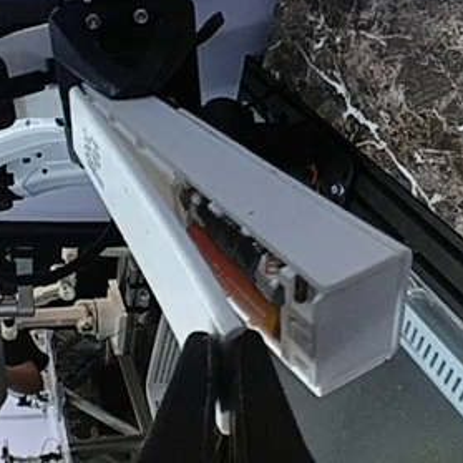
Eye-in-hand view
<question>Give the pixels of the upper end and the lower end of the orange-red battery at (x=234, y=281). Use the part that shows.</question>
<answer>(x=189, y=226) and (x=280, y=335)</answer>
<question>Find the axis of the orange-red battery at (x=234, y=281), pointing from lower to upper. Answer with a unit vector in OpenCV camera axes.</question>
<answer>x=-0.45, y=-0.50, z=0.74</answer>
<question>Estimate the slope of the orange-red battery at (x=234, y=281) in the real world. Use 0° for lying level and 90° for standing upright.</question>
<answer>6°.</answer>
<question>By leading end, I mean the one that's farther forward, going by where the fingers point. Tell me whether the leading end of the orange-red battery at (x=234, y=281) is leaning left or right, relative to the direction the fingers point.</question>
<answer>Left.</answer>
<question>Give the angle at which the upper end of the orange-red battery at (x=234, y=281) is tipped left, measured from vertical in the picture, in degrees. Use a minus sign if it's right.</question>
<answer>40</answer>
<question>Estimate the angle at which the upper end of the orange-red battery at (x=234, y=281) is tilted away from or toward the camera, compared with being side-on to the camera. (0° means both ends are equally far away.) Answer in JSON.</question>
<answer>{"direction": "away", "degrees": 44}</answer>
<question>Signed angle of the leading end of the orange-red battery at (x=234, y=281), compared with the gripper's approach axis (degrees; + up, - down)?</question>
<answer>-8</answer>
